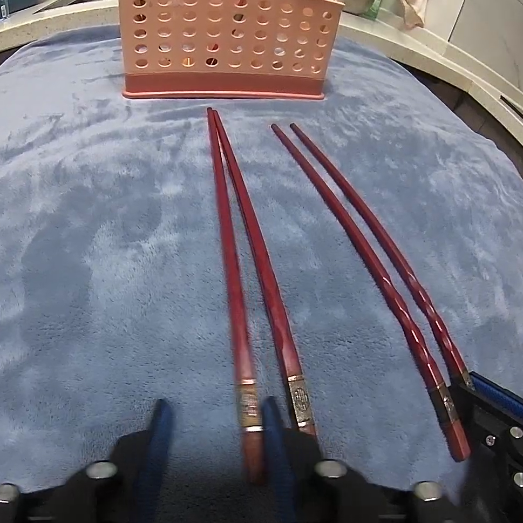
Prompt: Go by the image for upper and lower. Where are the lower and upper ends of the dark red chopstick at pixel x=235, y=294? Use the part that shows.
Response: x=256, y=482 and x=208, y=108

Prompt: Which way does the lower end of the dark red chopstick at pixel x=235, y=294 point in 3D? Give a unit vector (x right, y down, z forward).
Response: (0.15, 0.80, -0.58)

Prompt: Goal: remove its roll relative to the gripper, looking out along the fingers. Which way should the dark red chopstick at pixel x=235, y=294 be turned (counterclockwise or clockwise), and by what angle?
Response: Turn it 6 degrees clockwise.

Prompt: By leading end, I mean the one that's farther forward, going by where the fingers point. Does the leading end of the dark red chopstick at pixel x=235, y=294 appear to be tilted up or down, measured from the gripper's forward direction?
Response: Up.

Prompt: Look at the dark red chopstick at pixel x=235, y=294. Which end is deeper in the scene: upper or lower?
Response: Upper.

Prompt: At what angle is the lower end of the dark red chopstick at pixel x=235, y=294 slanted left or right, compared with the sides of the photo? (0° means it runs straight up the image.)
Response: 7 degrees right.

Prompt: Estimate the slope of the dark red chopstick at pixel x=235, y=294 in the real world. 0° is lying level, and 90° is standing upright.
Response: 0 degrees.

